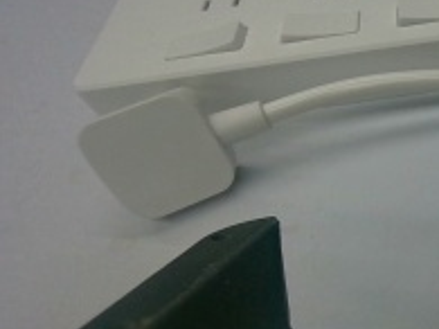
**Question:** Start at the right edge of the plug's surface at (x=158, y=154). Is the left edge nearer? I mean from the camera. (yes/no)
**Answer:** no

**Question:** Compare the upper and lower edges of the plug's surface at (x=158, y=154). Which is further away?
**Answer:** lower

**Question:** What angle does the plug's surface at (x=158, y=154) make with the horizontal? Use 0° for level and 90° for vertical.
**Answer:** 65 degrees

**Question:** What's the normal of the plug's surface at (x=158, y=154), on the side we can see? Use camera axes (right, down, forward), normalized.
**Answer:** [-0.08, 0.34, -0.94]

